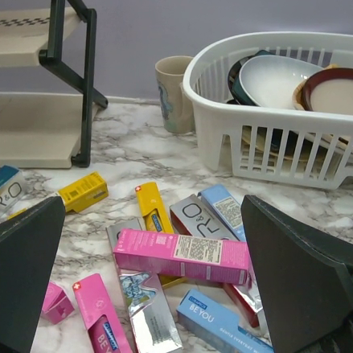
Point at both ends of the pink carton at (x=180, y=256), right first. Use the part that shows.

(x=249, y=265) and (x=114, y=247)

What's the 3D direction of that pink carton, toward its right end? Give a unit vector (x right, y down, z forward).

x=0.98, y=0.08, z=-0.16

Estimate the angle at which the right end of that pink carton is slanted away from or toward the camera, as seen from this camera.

7° toward

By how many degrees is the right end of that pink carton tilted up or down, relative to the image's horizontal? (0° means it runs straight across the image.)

8° down

